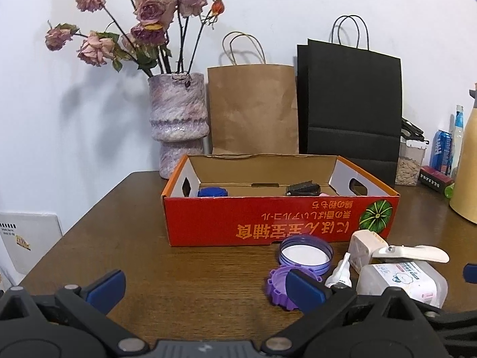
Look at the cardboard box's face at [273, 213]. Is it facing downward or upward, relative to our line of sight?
downward
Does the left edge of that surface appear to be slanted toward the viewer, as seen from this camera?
yes
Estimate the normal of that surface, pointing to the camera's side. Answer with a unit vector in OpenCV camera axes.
(0.08, 0.36, -0.93)
